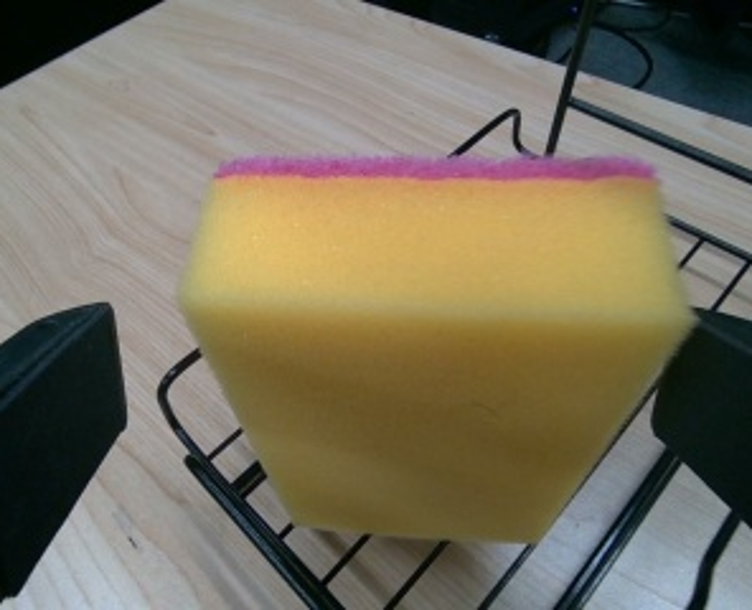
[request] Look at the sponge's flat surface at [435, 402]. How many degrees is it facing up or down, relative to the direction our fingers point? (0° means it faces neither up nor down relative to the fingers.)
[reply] Down by 35°.
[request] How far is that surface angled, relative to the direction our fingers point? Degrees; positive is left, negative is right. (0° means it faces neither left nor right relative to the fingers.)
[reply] 8
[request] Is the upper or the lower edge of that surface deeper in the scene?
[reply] Lower.
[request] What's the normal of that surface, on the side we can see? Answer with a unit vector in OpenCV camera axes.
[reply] [-0.07, 0.79, -0.60]
